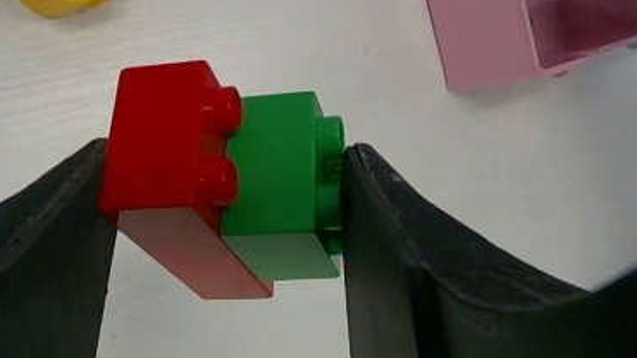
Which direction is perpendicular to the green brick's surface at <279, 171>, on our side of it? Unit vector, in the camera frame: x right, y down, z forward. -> [-0.10, -0.36, -0.93]
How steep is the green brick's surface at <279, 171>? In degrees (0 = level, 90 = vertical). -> 48 deg.
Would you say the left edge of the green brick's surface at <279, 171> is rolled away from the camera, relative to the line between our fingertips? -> Yes.
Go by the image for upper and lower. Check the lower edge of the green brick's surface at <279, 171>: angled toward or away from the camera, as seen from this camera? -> Toward.
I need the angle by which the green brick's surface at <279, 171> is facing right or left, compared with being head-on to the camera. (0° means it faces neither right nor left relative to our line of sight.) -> 9 deg left.
